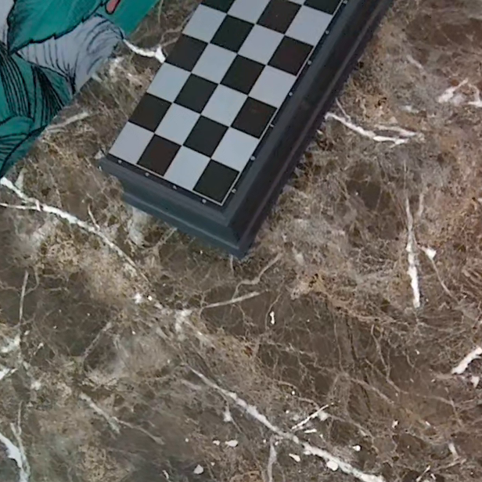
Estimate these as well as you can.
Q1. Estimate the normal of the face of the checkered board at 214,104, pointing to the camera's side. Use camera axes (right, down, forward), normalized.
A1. [-0.27, -0.55, -0.79]

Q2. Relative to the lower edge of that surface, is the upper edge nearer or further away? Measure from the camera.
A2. Further away

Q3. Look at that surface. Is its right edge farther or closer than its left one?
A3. Closer

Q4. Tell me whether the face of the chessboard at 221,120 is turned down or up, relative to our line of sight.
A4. Up

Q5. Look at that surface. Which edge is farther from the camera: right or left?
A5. The left edge

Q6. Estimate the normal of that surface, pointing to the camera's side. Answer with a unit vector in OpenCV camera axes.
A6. [-0.27, -0.55, -0.79]

